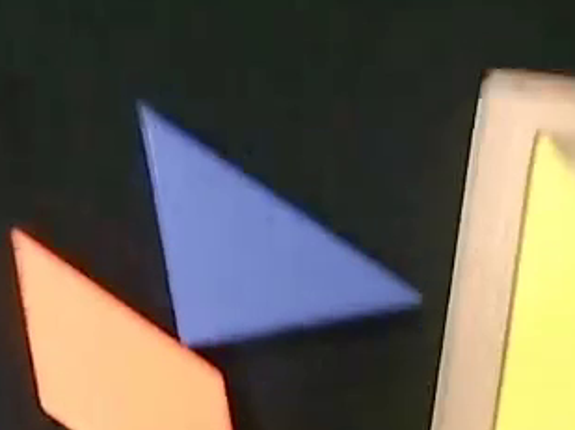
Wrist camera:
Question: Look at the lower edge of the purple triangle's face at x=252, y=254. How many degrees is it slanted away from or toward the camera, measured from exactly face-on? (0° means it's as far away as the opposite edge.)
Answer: toward the camera by 7 degrees

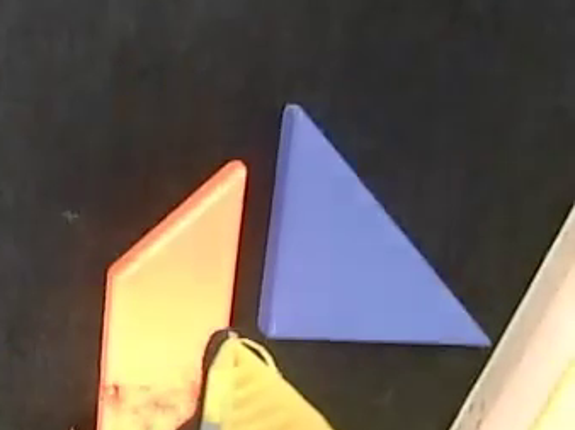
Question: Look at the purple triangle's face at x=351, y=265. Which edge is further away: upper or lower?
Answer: the lower edge

